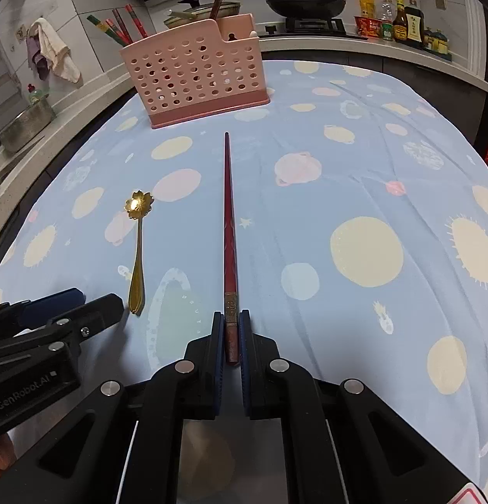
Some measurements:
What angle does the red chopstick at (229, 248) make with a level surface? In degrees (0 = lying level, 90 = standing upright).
1 degree

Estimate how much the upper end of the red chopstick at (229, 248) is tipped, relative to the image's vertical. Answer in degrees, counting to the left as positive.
2

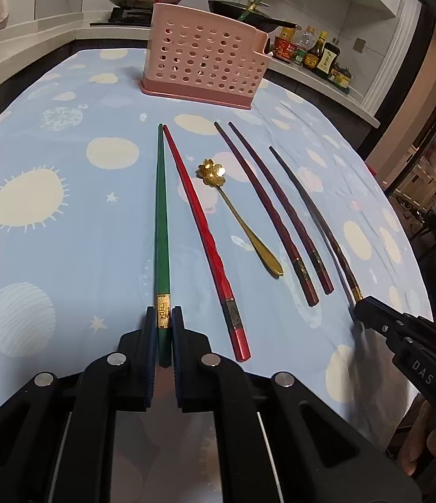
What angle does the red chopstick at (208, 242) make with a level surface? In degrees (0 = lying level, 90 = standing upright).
1 degree

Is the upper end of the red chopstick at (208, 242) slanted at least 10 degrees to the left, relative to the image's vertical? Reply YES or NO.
YES

